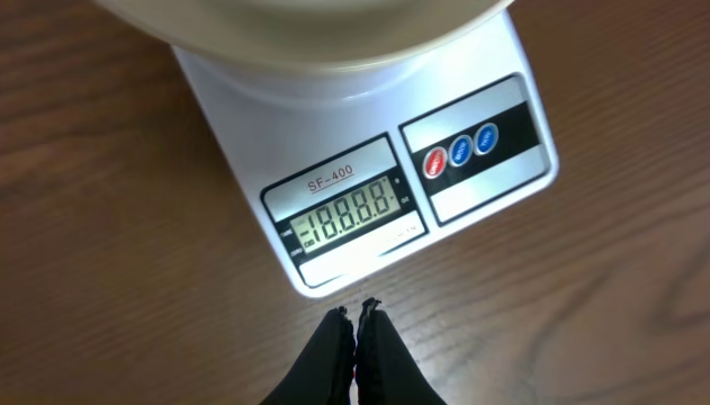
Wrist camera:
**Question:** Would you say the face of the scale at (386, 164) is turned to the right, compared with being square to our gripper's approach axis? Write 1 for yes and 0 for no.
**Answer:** 1

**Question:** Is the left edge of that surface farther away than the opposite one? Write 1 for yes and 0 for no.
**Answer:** 0

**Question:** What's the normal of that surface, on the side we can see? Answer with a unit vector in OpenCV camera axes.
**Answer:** (0.13, 0.14, -0.98)

